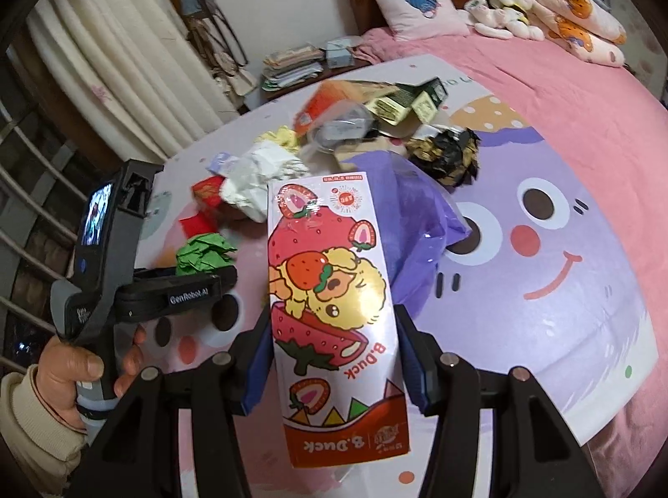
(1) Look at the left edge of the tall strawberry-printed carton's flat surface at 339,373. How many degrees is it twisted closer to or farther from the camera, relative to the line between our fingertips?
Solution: farther by 1°
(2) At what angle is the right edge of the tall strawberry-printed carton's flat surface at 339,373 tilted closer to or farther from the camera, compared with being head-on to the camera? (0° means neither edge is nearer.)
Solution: 0°
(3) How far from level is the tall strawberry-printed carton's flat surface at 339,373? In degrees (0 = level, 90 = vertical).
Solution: 16°
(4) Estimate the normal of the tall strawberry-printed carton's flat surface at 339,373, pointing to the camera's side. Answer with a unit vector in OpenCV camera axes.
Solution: (-0.01, -0.43, -0.90)
